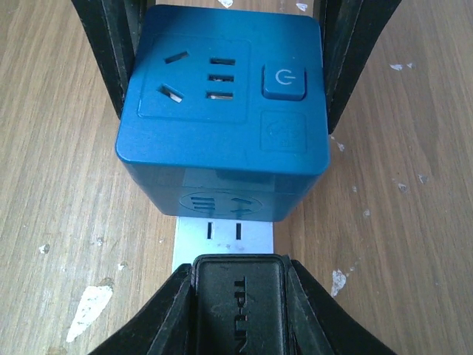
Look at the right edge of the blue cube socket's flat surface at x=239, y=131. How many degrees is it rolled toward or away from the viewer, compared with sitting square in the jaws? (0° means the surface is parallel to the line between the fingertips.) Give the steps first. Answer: Normal (right, down, forward): x=0.04, y=-0.35, z=-0.94
Line between the fingertips: x=1.00, y=-0.01, z=-0.01
Result: Away by 3 degrees
